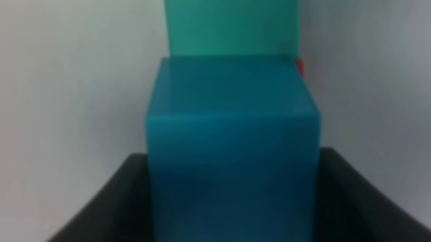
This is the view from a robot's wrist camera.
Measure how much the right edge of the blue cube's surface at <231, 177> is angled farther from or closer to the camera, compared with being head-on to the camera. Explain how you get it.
Normal (right, down, forward): x=0.02, y=0.42, z=-0.91
Result: Farther by 4°.
